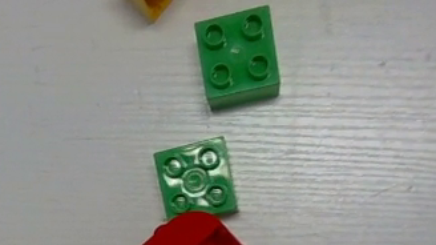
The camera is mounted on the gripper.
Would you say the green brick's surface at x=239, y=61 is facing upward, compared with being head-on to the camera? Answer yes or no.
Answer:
yes
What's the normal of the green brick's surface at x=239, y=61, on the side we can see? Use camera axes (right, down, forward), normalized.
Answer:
(-0.05, -0.18, -0.98)
